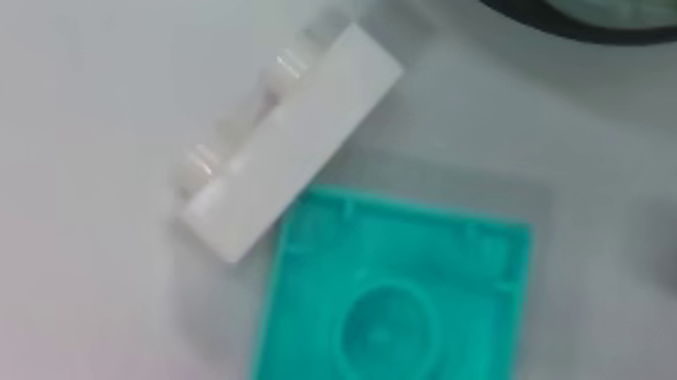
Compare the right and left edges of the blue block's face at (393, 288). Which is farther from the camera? The right edge.
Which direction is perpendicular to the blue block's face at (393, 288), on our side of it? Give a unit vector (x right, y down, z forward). x=0.11, y=-0.04, z=-0.99
